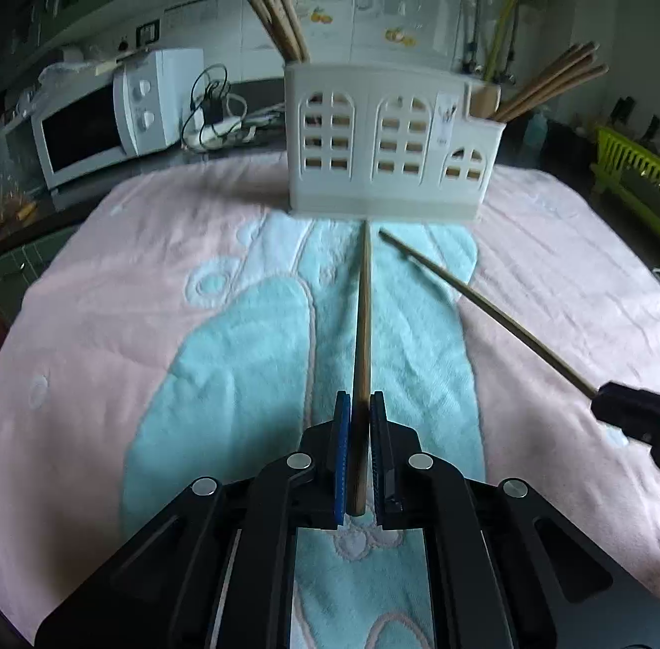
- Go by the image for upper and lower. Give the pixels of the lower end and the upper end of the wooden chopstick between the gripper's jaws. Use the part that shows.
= [355, 516] and [367, 221]
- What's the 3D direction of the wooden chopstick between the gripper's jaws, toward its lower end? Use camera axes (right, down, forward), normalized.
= (-0.11, 0.67, -0.73)
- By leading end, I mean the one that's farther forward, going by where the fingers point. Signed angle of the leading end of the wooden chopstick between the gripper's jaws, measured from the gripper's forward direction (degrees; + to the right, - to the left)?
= 2
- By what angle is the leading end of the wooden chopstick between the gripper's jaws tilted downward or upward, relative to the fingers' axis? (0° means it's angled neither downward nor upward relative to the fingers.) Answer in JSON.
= {"direction": "up", "degrees": 26}
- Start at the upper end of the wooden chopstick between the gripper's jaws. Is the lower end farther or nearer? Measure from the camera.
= Nearer.
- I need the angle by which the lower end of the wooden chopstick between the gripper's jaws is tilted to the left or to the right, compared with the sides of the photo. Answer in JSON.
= {"direction": "left", "degrees": 2}
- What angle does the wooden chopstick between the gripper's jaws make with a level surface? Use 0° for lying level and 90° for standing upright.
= 7 degrees.
